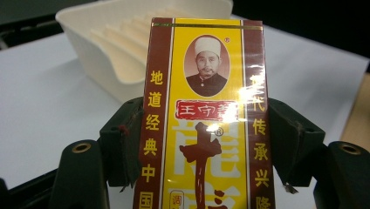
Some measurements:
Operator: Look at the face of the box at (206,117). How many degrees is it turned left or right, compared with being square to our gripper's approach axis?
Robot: 2° left
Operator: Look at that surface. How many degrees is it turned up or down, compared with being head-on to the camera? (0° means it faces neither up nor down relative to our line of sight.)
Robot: 12° up
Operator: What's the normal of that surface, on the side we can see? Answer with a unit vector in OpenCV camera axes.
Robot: [-0.03, -0.28, -0.96]
